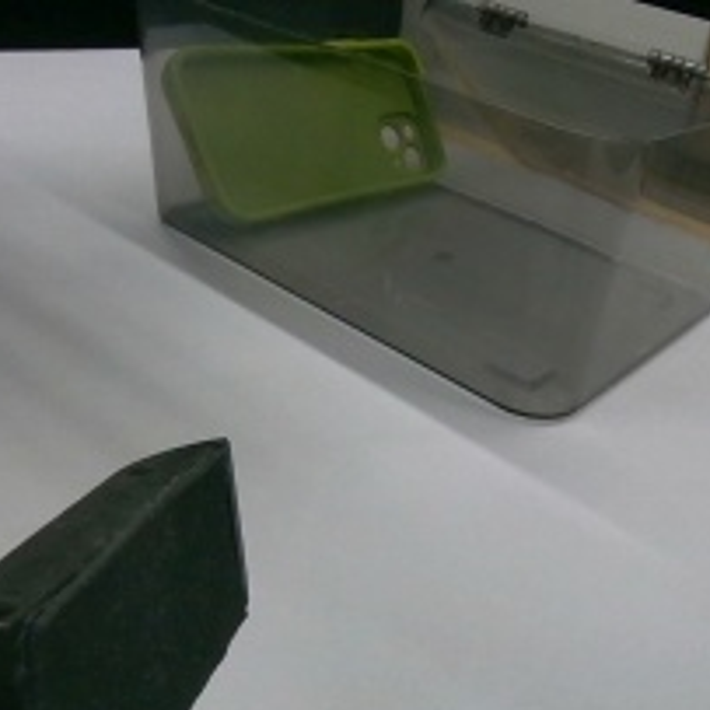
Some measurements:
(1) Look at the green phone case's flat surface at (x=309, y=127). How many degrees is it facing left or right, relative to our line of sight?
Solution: 49° left.
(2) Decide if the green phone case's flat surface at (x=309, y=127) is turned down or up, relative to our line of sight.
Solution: Down.
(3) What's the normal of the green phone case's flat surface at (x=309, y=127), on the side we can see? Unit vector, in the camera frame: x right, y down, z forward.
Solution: (-0.72, 0.33, -0.62)
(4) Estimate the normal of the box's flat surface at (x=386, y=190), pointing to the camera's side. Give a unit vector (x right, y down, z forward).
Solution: (-0.71, 0.33, -0.62)
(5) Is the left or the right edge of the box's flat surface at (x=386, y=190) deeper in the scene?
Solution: Left.
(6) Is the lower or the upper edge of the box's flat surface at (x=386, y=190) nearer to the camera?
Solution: Upper.
